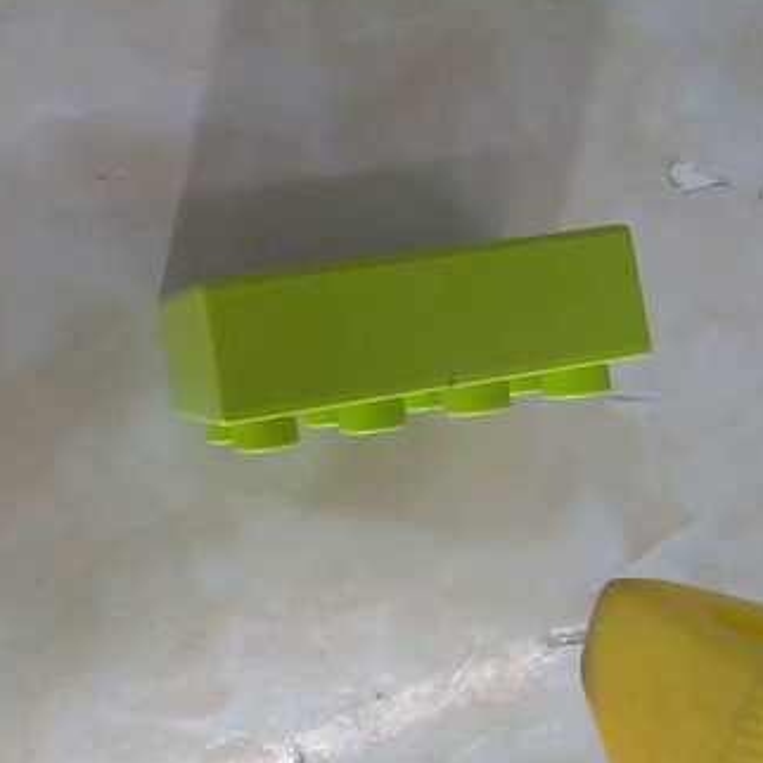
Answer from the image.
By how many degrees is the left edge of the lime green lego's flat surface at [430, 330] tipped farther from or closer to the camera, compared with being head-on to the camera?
closer to the camera by 26°
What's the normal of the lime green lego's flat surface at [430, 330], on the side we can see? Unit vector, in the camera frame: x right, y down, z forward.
[0.39, 0.01, -0.92]
